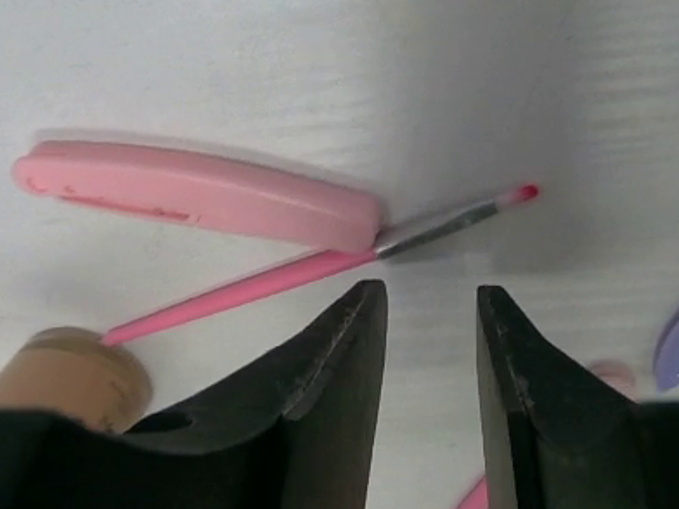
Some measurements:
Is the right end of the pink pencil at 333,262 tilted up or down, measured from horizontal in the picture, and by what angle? 19 degrees up.
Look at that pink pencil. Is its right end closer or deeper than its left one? Closer.
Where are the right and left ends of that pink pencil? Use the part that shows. 539,193 and 102,339
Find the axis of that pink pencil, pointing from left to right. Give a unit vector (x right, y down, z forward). [0.86, -0.29, -0.41]
